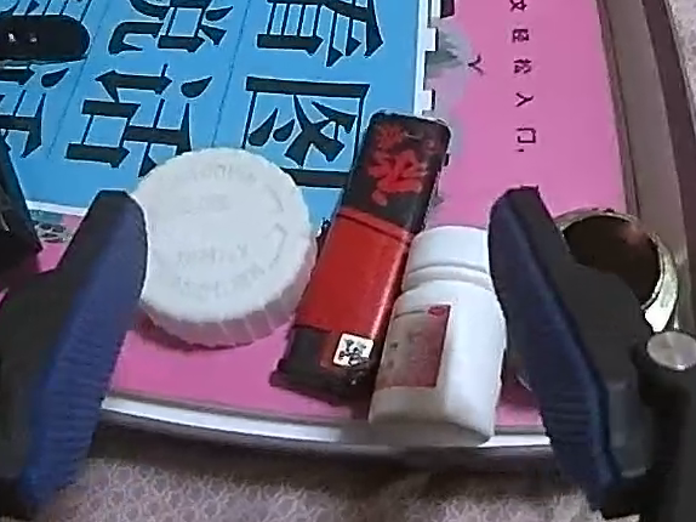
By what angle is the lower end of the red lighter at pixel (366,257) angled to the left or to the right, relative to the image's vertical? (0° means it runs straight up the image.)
19 degrees left
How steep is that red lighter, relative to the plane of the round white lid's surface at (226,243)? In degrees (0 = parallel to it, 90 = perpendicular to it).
1 degree
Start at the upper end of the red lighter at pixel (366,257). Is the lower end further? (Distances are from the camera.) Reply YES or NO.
NO
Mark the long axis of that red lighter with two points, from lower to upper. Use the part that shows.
(315,400) and (413,113)
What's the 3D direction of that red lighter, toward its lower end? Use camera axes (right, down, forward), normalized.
[-0.30, 0.87, -0.40]
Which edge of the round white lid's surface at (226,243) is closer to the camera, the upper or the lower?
Lower
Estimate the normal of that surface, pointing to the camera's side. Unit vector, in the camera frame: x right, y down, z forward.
[-0.05, -0.41, -0.91]
